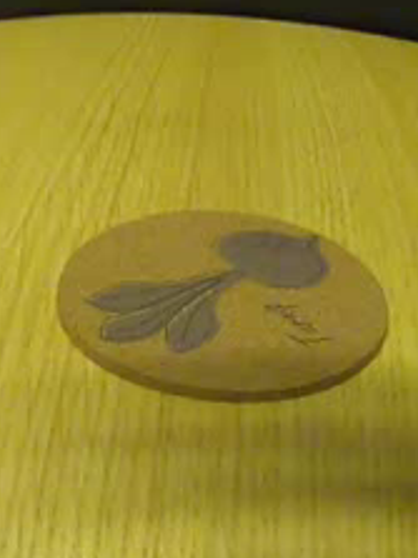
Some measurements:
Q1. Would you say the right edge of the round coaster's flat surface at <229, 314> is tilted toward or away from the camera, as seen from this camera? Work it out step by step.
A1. Normal (right, down, forward): (0.08, -0.77, -0.63)
Result: away from the camera

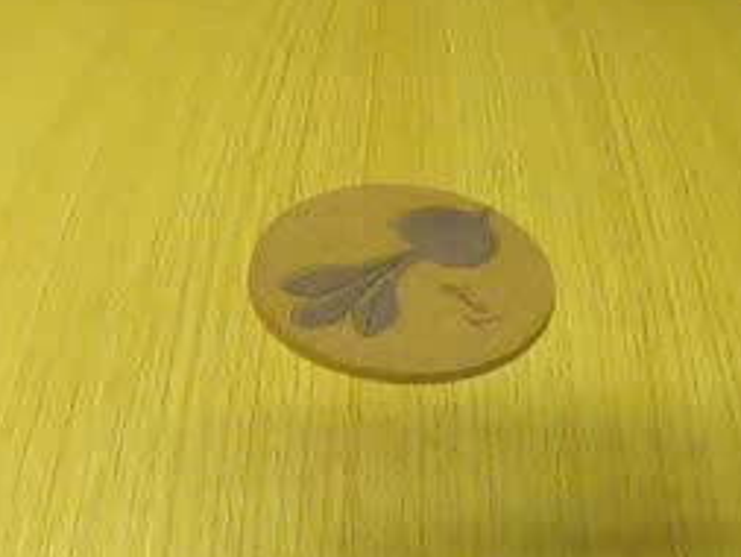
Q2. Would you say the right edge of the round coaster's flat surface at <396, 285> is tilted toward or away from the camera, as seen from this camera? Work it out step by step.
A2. Normal (right, down, forward): (0.08, -0.74, -0.67)
Result: away from the camera

